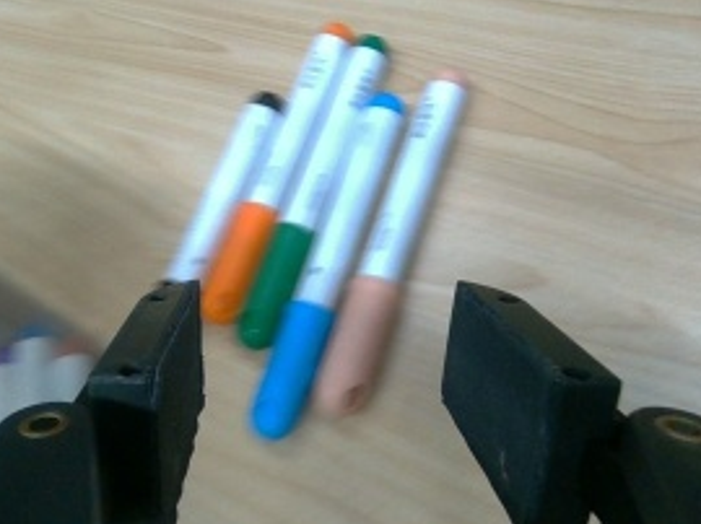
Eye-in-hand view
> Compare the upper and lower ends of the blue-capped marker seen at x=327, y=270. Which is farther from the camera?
upper
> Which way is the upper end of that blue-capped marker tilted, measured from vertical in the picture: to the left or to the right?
right
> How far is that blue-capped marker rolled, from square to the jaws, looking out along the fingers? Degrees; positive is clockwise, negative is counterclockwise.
23
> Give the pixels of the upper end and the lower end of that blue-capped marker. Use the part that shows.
x=390, y=94 and x=266, y=438
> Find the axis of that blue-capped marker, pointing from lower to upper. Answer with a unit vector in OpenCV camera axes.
x=0.31, y=-0.89, z=0.33
